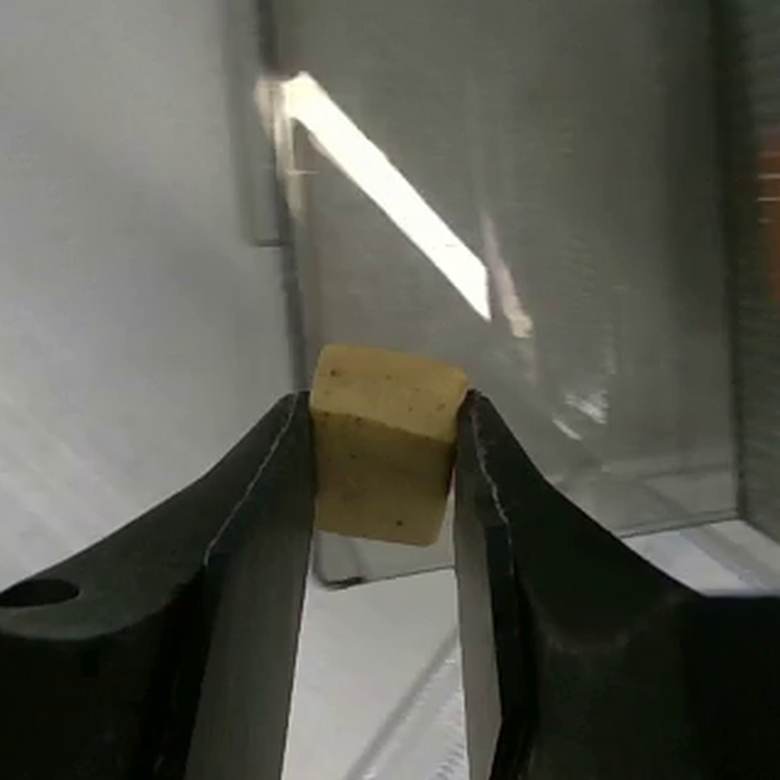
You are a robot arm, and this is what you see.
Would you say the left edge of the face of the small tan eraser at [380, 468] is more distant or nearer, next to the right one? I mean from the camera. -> more distant
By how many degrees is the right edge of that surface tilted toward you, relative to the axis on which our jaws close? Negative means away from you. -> 8
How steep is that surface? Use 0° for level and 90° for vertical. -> 37°
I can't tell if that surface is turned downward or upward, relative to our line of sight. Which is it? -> down
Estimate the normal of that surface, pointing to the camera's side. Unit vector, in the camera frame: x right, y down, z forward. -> [-0.16, 0.67, -0.72]
